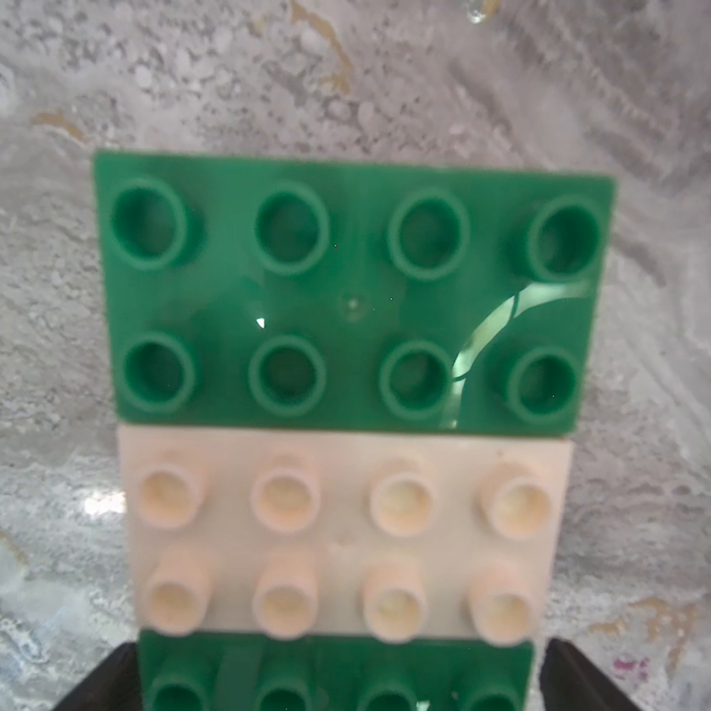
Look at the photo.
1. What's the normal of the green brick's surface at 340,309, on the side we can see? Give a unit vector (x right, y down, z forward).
(0.05, 0.18, -0.98)
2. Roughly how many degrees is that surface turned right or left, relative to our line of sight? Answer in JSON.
{"direction": "right", "degrees": 1}
